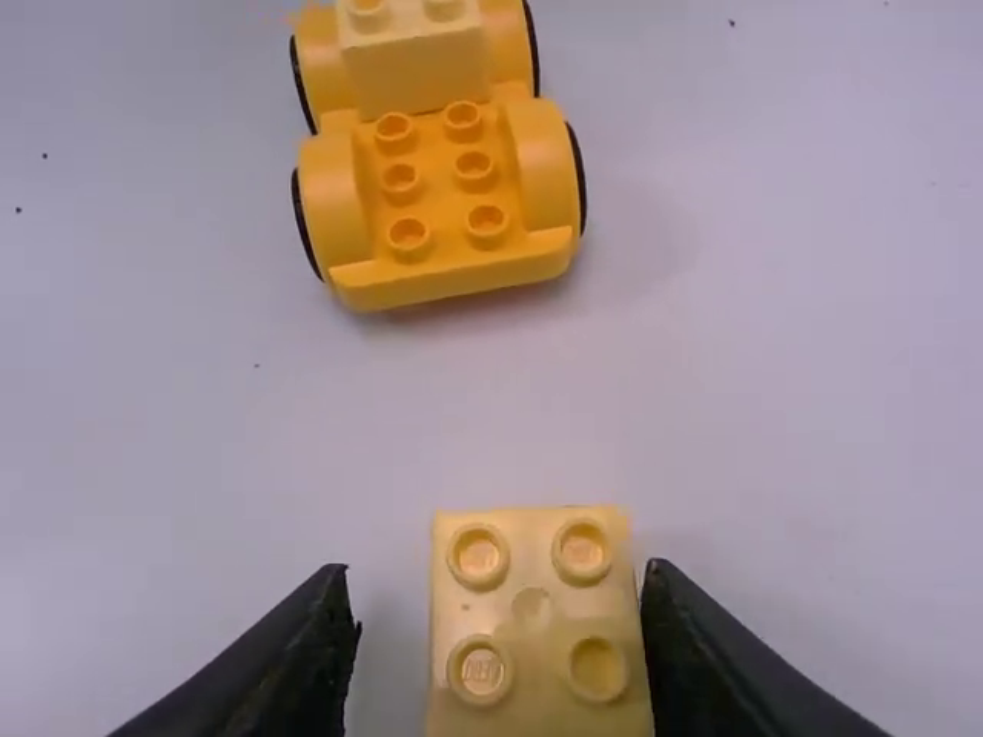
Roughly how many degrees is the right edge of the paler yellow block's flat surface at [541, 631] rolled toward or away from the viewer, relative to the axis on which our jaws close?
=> 2 degrees toward.
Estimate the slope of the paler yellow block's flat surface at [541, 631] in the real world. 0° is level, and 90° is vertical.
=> 2 degrees.
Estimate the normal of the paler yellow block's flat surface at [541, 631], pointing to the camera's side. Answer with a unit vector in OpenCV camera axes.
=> x=-0.05, y=-0.44, z=-0.90
